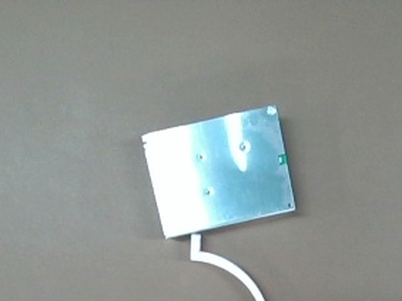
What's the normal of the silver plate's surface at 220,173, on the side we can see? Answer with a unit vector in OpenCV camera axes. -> [-0.06, -0.14, -0.99]
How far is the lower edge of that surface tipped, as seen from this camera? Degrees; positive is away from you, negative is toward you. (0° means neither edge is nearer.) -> -6
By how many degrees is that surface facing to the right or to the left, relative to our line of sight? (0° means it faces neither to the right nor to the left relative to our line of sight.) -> to the left by 2°
